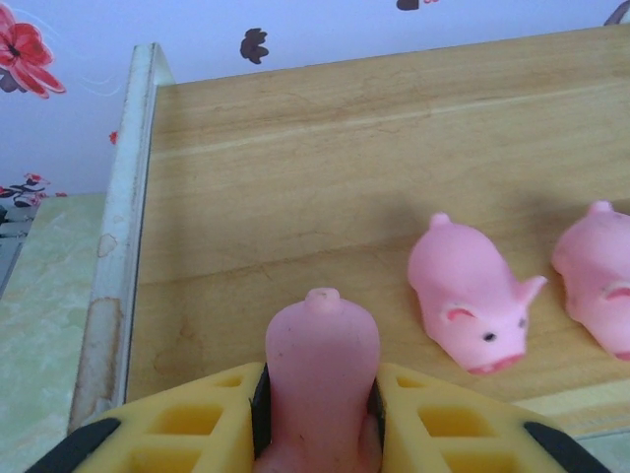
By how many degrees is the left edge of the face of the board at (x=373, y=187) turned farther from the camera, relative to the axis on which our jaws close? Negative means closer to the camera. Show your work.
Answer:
Normal (right, down, forward): (-0.04, -0.55, -0.84)
Line between the fingertips: (1.00, 0.01, -0.02)
Result: 2
